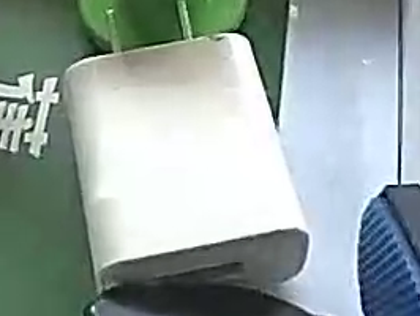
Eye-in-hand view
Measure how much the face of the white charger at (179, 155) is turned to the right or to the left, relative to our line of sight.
3° left
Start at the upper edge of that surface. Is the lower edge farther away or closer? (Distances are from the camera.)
closer
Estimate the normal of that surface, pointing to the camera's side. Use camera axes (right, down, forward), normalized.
x=-0.02, y=-0.54, z=-0.84
